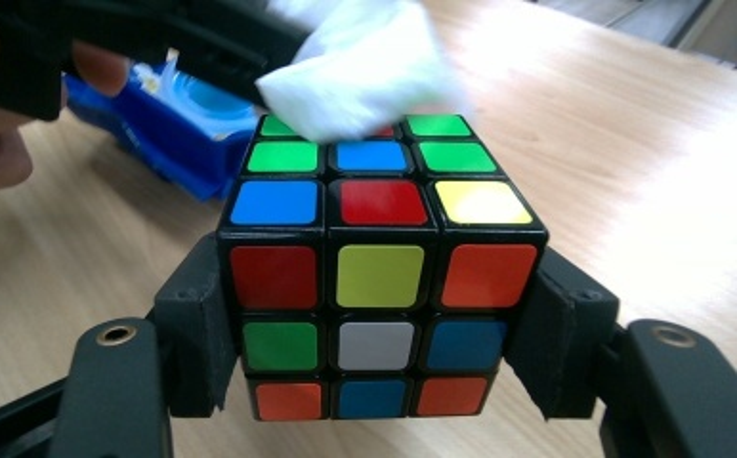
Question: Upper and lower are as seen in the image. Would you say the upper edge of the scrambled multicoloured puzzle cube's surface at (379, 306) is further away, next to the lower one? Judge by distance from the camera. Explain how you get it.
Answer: Normal (right, down, forward): [0.11, 0.53, -0.84]
Result: No

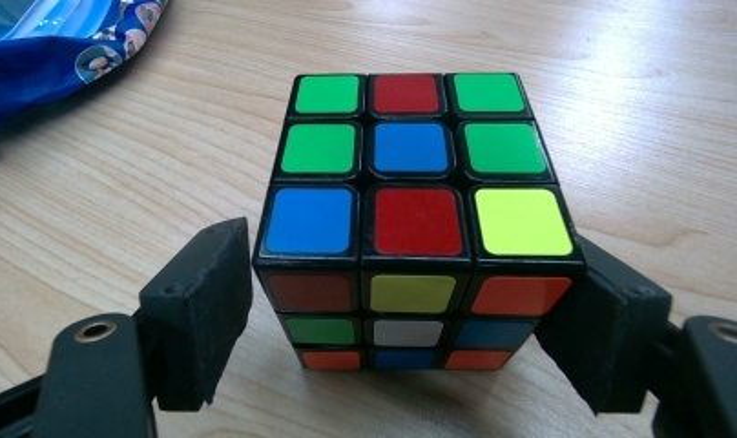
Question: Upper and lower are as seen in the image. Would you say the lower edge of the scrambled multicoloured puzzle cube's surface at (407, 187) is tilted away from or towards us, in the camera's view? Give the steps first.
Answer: Normal (right, down, forward): [0.02, -0.57, -0.82]
Result: Towards

